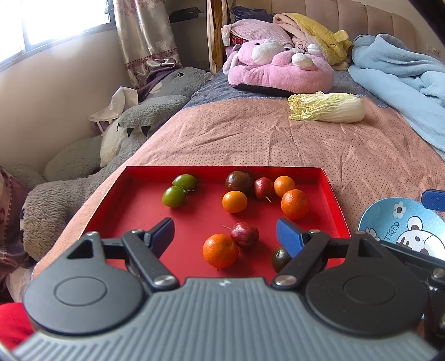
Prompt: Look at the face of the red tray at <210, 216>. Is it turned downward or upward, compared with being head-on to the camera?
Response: upward

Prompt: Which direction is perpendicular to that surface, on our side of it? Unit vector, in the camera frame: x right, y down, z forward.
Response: x=-0.07, y=-0.75, z=-0.66

